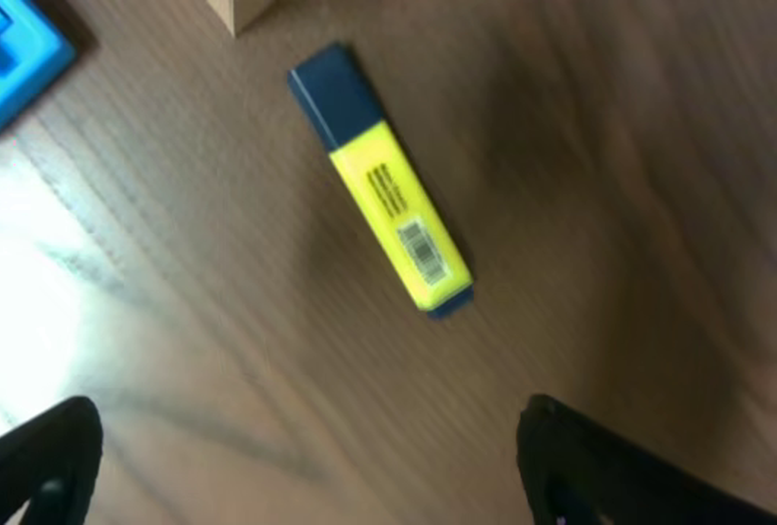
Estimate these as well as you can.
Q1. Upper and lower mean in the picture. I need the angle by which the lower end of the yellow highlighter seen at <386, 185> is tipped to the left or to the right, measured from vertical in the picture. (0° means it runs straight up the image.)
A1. to the right by 29°

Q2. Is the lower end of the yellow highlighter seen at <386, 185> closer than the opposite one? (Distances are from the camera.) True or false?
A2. false

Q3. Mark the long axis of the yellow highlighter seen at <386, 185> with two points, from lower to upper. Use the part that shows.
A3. <454, 310> and <315, 56>

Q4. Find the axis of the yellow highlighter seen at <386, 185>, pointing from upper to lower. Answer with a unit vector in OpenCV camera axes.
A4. (0.46, 0.82, 0.34)

